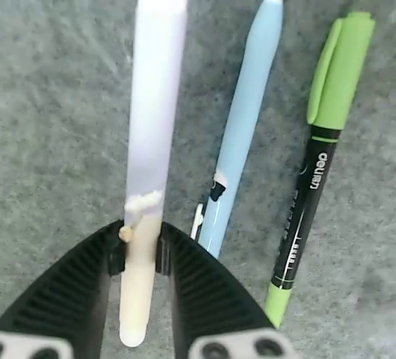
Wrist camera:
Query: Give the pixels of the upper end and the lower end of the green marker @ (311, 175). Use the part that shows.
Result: (353, 11) and (272, 324)
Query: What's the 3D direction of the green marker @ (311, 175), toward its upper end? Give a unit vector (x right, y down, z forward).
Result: [0.12, -0.93, -0.35]
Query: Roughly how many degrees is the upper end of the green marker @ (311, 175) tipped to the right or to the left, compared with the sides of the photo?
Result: 15 degrees right
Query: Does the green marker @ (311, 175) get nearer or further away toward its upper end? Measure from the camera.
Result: nearer
